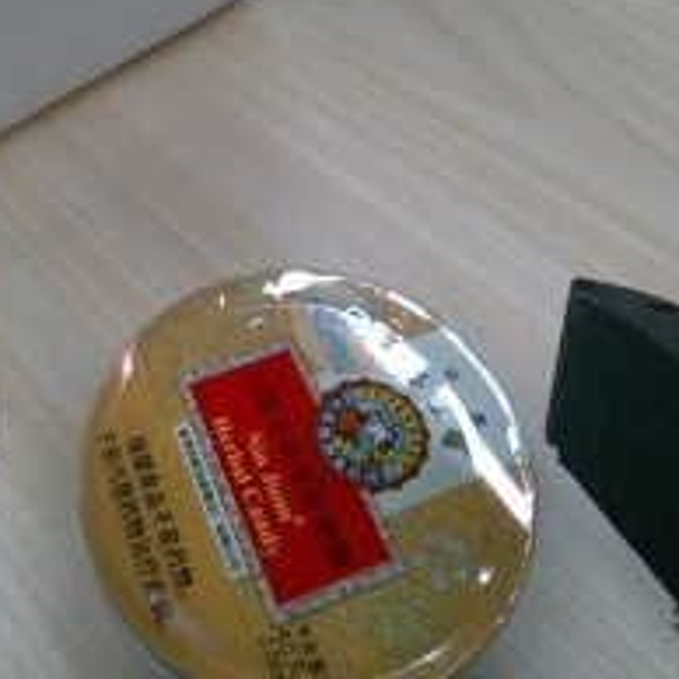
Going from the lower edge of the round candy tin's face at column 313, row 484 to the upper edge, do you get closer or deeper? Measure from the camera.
deeper

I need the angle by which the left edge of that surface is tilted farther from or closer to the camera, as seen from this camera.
5 degrees closer

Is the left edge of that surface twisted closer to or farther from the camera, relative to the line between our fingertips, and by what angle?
4 degrees farther

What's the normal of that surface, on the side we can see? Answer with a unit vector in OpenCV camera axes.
(0.10, -0.46, -0.88)

